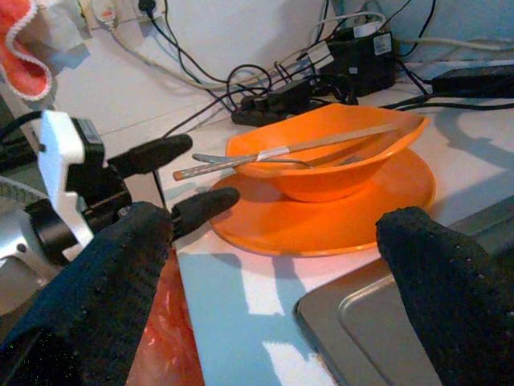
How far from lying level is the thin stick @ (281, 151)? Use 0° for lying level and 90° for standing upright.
11°
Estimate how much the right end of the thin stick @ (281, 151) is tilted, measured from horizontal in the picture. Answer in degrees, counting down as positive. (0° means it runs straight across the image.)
-13
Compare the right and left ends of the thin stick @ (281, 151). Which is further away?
right
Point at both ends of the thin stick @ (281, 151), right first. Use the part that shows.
(395, 125) and (173, 176)
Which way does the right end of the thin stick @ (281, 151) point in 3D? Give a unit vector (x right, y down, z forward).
(0.96, -0.24, 0.18)
